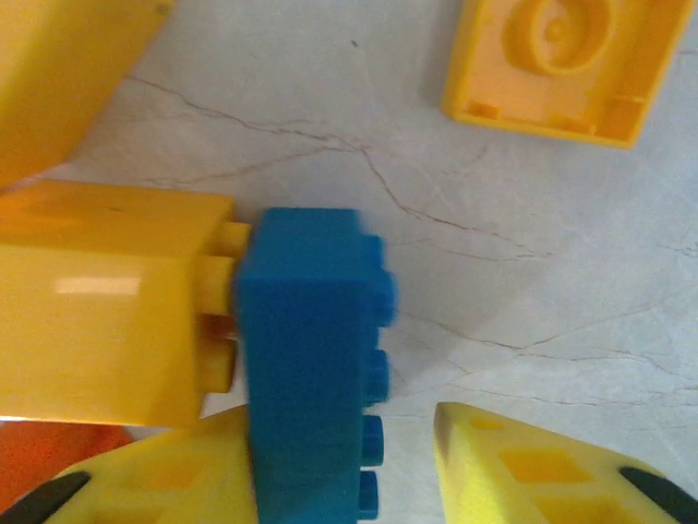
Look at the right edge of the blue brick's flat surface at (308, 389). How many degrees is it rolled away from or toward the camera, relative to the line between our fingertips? Away by 2°.
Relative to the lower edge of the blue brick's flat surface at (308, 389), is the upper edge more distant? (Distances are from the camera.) Nope.
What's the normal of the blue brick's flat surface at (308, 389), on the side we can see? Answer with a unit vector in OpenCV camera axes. (0.04, 0.43, -0.90)
